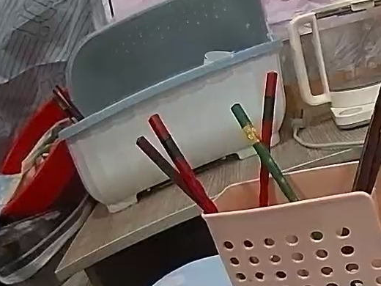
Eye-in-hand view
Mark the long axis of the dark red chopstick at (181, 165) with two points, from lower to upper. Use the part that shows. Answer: (212, 214) and (152, 115)
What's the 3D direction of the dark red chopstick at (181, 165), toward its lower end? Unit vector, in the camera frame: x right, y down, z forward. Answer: x=0.55, y=0.84, z=-0.01
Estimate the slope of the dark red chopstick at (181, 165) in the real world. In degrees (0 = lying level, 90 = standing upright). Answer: 73 deg
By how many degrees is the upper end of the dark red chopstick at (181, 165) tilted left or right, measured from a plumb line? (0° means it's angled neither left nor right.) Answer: left by 13 deg
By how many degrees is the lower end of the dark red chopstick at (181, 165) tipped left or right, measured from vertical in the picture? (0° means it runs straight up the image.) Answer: right by 31 deg
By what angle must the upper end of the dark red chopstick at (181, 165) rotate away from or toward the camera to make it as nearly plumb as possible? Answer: turn it toward the camera by 11 deg
